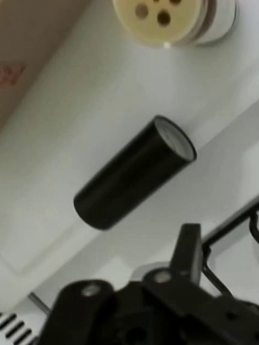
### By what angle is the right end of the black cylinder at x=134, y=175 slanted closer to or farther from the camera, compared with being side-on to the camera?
Closer by 29°.

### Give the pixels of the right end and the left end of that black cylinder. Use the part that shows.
x=181, y=130 and x=85, y=221

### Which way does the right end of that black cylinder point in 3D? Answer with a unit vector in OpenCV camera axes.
(0.63, -0.62, -0.47)

